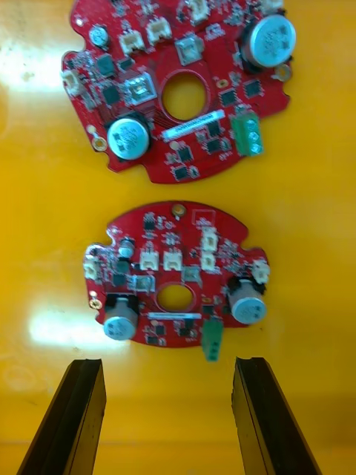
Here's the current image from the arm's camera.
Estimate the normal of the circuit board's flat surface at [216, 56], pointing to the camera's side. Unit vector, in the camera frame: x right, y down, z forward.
(0.07, 0.46, -0.88)
